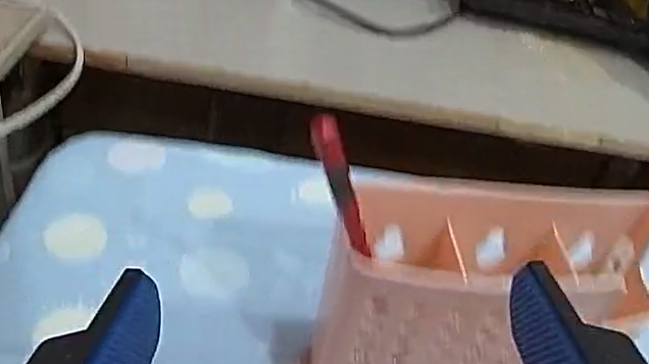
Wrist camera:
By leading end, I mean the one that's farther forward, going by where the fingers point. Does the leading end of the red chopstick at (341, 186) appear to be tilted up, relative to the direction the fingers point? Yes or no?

No

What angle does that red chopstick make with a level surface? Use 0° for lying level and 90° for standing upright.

66°

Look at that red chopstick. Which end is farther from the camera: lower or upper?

The lower end

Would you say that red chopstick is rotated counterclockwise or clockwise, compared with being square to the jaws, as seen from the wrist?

Counterclockwise

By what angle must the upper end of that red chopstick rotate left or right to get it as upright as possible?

Turn it right by 19°

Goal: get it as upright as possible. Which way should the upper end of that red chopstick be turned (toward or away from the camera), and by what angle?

Turn it away from the camera by 16°

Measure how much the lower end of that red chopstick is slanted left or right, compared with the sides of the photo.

Right by 18°

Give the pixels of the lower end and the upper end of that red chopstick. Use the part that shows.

(364, 259) and (318, 114)

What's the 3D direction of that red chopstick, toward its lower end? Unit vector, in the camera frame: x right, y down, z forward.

(0.21, 0.60, 0.77)

